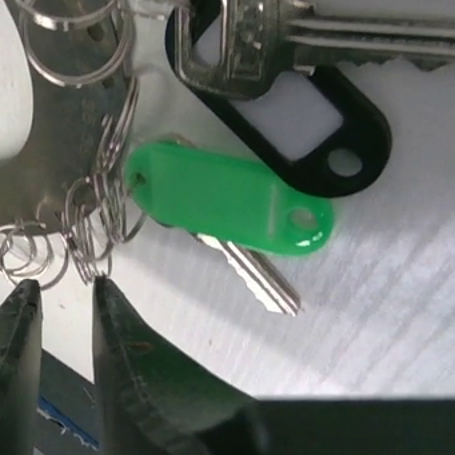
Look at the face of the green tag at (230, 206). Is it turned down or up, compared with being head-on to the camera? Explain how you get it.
Normal (right, down, forward): (-0.37, 0.47, -0.80)
Result: Down.
